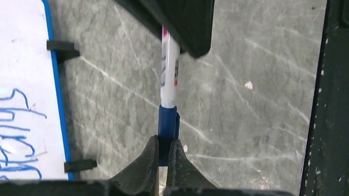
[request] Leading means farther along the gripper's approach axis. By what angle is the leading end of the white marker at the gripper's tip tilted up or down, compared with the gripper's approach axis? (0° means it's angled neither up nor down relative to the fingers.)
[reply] Up by 62°.
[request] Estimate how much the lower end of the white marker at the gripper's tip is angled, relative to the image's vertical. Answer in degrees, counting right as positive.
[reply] -3
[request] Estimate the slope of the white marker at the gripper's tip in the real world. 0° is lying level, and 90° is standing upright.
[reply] 27°.
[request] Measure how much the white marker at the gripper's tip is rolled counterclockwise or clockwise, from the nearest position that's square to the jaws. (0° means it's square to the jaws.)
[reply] Clockwise by 4°.
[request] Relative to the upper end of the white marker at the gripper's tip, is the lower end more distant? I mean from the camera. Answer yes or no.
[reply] Yes.
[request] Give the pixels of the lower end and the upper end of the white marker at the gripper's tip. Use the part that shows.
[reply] (167, 108) and (171, 28)
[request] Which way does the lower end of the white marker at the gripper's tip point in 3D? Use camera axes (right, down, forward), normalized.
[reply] x=-0.06, y=0.95, z=0.30
